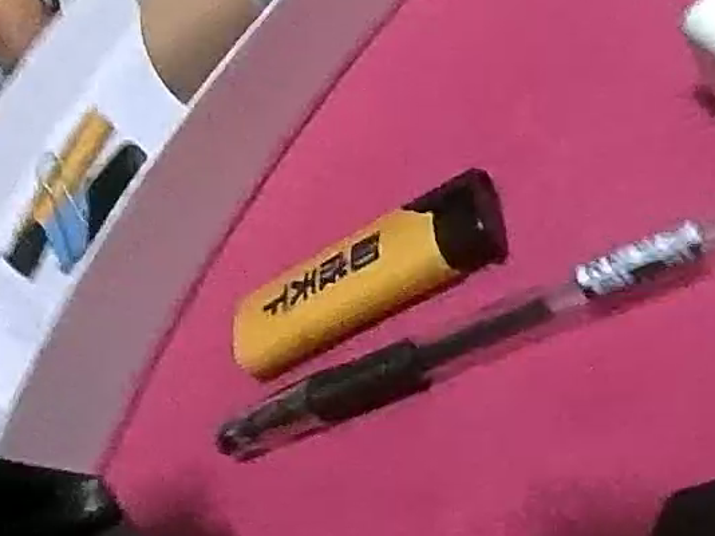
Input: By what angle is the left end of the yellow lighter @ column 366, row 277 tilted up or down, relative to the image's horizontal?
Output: down by 29 degrees
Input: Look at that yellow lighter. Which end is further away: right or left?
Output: the left end
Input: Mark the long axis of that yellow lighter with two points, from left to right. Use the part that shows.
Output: column 232, row 353 and column 503, row 204
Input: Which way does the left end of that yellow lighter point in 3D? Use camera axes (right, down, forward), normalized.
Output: x=-0.79, y=0.41, z=0.46
